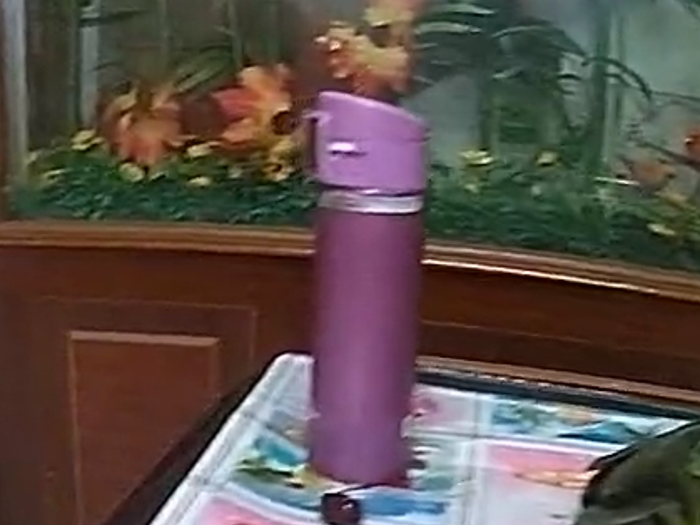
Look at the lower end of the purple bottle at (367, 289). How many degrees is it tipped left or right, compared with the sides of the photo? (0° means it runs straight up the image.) left by 2 degrees
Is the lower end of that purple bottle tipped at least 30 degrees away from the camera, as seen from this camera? no
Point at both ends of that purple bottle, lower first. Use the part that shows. (356, 487) and (373, 92)
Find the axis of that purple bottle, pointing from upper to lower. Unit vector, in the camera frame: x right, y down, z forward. (-0.04, 0.97, 0.22)
